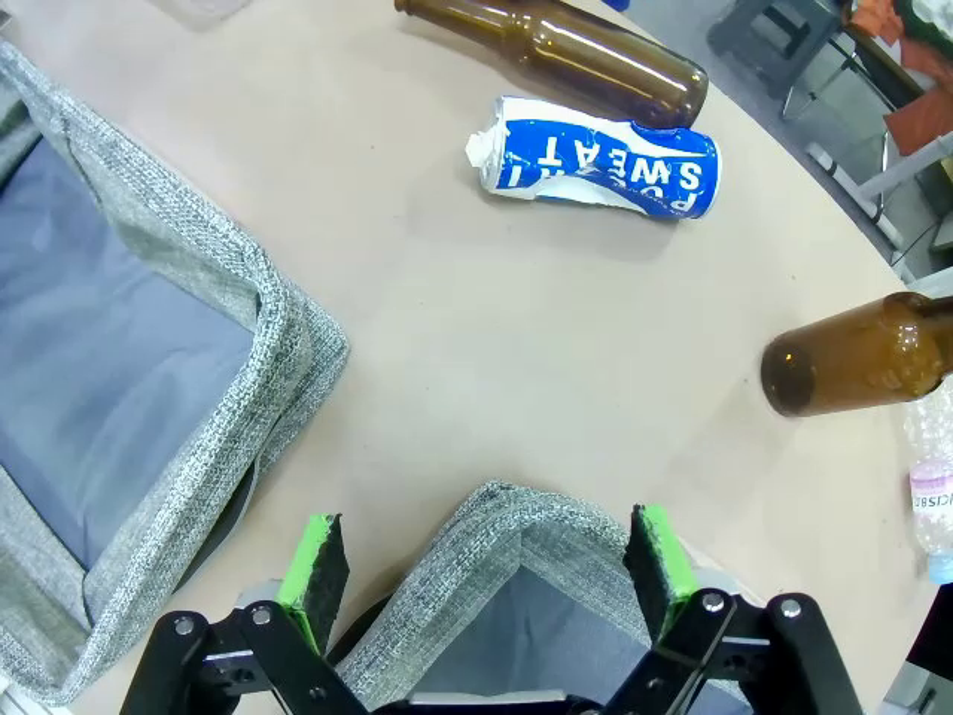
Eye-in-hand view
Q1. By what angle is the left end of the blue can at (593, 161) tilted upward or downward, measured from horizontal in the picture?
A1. 11 degrees up

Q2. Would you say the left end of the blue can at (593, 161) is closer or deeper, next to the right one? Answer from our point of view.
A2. Closer

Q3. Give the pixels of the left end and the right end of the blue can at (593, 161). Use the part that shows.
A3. (466, 141) and (718, 190)

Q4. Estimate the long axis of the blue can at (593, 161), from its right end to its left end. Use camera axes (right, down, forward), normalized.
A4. (-0.98, -0.06, -0.21)

